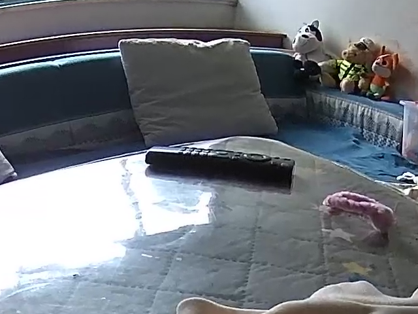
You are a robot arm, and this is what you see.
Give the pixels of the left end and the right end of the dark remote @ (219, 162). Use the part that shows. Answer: (145, 157) and (293, 172)
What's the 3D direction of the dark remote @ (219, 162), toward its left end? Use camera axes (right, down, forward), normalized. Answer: [-0.98, -0.09, 0.20]
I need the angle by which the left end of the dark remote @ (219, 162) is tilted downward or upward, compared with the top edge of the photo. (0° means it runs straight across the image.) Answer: 6° up
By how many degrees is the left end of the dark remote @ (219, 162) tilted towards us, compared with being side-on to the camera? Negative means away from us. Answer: -10
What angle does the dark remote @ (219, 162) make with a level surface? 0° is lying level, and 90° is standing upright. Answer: 0°
